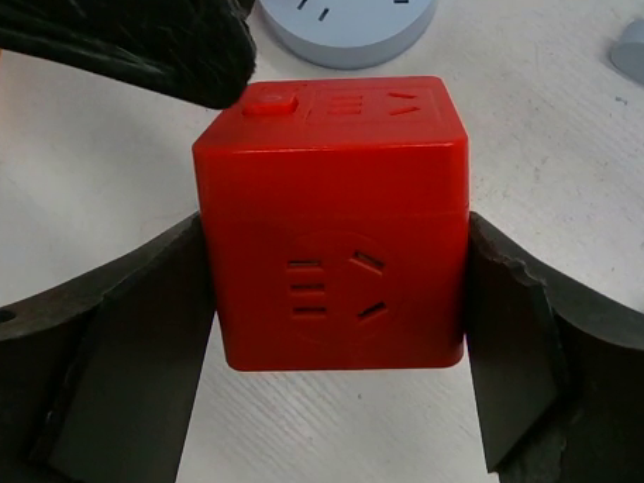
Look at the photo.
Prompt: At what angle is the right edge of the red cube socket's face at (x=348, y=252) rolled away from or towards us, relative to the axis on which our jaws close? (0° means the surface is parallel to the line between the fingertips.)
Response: Towards by 1°.

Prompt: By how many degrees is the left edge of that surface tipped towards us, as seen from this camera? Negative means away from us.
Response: -3

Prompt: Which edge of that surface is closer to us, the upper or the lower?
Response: Upper.

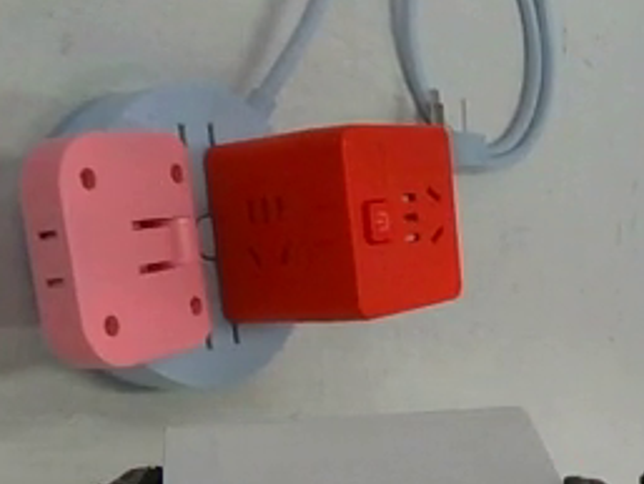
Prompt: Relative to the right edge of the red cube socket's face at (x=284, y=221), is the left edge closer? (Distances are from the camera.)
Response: No.

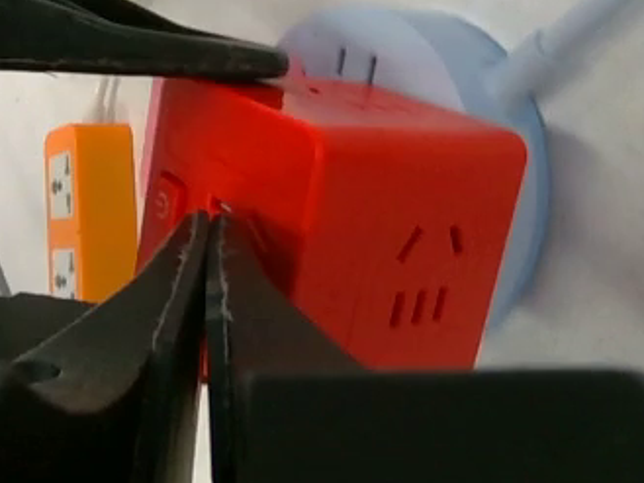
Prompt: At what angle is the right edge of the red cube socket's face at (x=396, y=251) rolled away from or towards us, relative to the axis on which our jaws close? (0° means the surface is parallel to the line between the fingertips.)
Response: Away by 30°.

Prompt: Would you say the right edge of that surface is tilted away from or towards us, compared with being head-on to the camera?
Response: Away.

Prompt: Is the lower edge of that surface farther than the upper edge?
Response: Yes.

